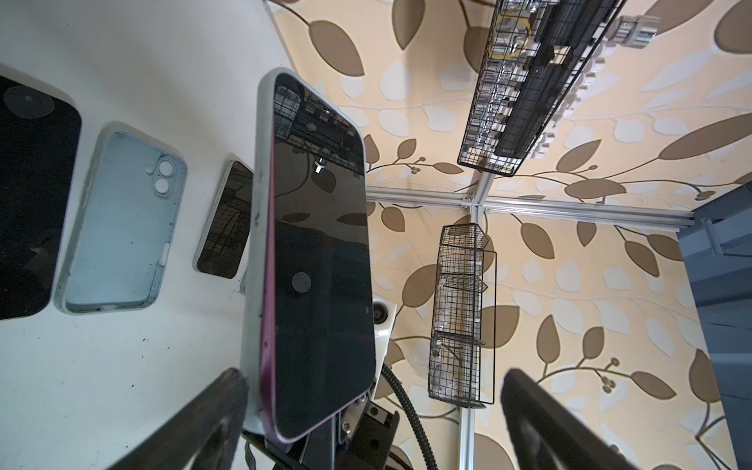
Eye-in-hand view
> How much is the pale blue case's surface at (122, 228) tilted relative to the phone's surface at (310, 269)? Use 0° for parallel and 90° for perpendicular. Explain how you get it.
Normal (right, down, forward): x=0.97, y=0.11, z=-0.24
Other normal: x=0.83, y=-0.17, z=-0.53
Result: 25°
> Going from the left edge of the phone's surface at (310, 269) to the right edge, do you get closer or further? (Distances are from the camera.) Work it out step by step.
Normal (right, down, forward): x=0.83, y=-0.17, z=-0.53
Result: further
